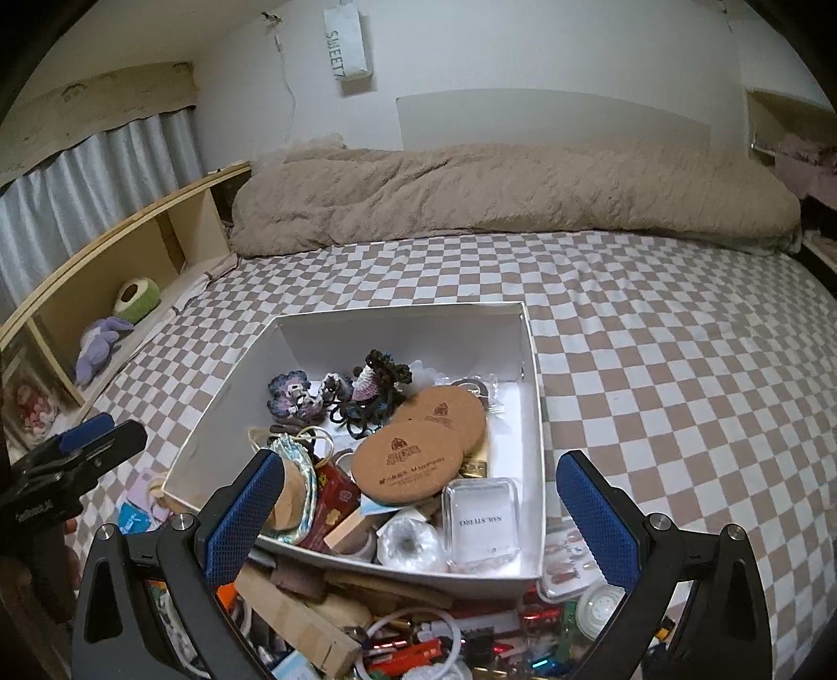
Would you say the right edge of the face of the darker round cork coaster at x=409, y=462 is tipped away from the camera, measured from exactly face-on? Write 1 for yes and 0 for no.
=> 0
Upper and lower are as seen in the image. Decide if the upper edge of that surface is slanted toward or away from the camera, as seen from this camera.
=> Away.
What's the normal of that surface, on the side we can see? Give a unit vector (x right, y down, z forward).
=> x=-0.17, y=-0.90, z=-0.40
